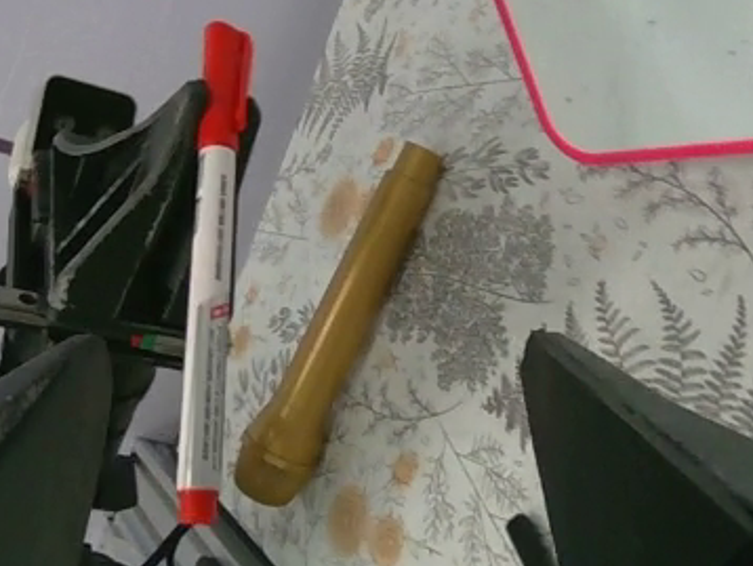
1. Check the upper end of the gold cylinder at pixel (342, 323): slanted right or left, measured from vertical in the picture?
right
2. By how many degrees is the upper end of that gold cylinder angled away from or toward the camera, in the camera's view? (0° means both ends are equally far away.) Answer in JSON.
{"direction": "toward", "degrees": 6}
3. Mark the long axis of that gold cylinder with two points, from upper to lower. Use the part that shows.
(425, 147) and (256, 502)
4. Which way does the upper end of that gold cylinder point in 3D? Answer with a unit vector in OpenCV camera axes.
x=0.43, y=-0.90, z=-0.04
